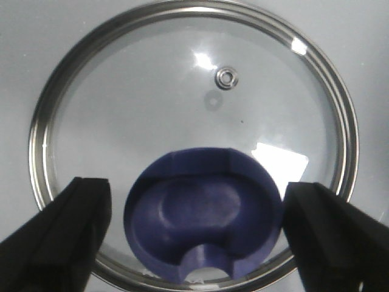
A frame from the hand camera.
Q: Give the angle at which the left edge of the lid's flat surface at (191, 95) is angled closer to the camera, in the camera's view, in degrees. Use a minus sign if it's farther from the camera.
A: 2
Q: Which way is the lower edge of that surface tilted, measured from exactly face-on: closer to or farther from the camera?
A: farther
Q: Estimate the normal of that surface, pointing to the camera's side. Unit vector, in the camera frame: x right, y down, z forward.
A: (0.04, 0.32, -0.95)
